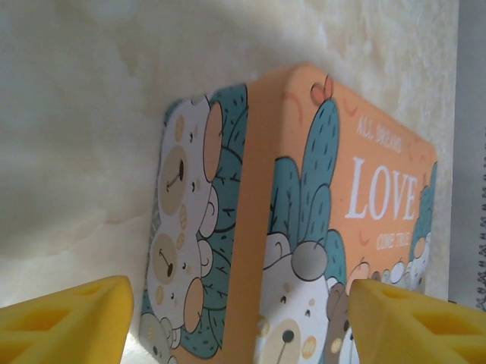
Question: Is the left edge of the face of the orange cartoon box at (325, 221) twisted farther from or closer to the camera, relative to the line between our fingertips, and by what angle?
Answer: Closer to the camera by 43 degrees.

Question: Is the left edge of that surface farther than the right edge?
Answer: No.

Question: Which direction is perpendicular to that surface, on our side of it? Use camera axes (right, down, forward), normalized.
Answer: (0.69, 0.07, -0.72)

